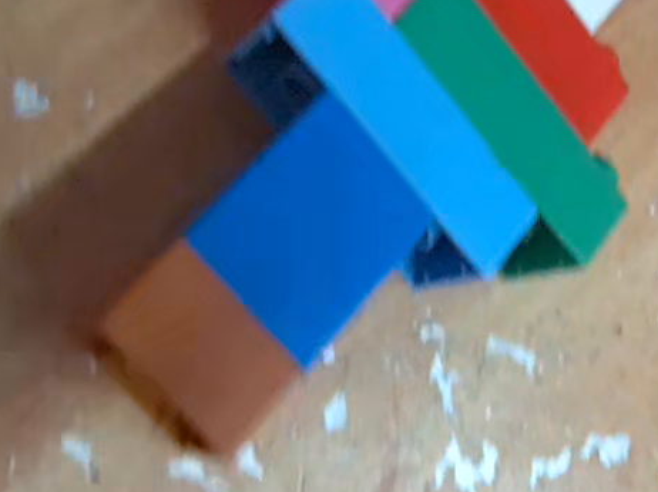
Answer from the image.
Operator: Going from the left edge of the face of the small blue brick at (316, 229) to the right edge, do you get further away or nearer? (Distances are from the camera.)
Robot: Further away.
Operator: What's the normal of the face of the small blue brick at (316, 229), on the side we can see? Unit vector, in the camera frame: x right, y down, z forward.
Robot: [0.23, -0.05, -0.97]
